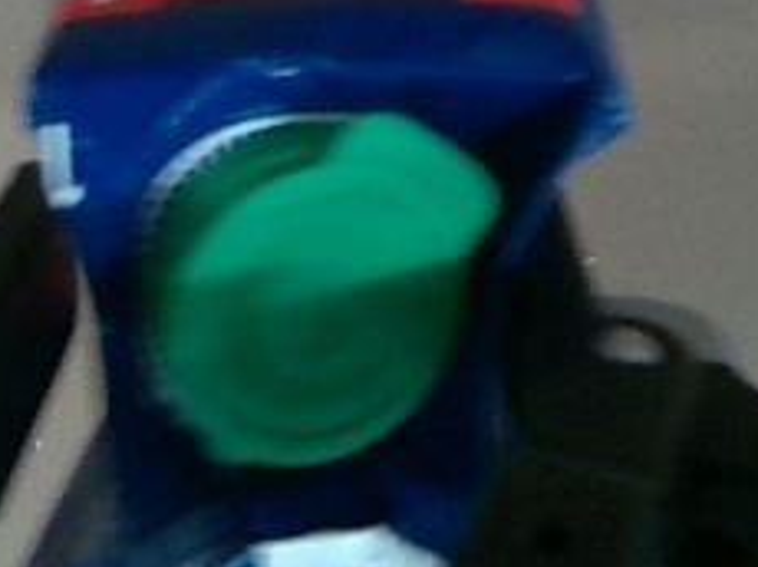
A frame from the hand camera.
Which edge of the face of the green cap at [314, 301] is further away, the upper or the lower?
the lower edge
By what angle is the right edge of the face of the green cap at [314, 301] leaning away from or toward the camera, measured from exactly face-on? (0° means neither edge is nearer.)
4 deg away from the camera
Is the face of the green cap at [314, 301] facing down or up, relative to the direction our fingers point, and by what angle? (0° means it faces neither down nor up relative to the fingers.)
4 deg down
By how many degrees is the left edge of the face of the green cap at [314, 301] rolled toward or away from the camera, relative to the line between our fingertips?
5 deg toward the camera
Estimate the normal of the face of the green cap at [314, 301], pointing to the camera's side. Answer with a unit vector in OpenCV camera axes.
x=0.10, y=0.50, z=-0.86
